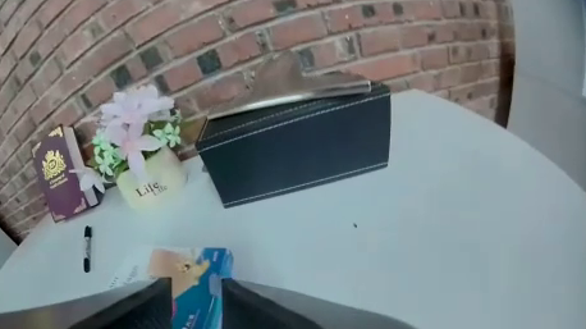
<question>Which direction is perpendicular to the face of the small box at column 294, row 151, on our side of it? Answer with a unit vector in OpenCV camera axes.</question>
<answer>x=0.21, y=0.53, z=-0.82</answer>
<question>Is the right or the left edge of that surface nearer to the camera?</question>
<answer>The left edge</answer>
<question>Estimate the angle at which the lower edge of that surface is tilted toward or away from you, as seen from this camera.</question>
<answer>Away from me by 29°</answer>
